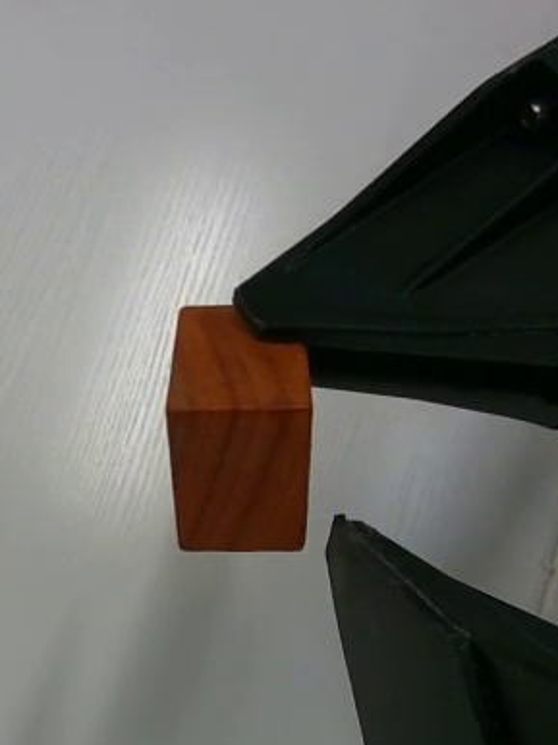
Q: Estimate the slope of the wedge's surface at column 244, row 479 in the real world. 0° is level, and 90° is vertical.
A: 46 deg
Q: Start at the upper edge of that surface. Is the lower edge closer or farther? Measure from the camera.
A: farther
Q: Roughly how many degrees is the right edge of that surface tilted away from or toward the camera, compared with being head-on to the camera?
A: toward by 5 deg
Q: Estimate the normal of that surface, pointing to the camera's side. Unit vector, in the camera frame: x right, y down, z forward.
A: (-0.03, 0.51, -0.86)
